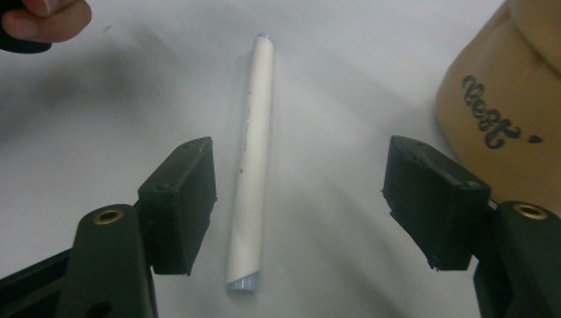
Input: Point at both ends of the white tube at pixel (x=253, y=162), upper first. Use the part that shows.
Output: (x=264, y=34) and (x=242, y=292)
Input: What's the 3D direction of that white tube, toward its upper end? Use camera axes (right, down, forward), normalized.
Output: [0.02, -0.84, 0.53]
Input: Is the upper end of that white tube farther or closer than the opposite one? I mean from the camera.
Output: farther
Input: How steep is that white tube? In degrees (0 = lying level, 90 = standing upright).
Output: 0 degrees
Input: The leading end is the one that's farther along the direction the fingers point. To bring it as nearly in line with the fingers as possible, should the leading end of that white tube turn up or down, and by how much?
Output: turn it down by 40 degrees
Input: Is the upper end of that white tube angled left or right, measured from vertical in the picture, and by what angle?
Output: right by 5 degrees
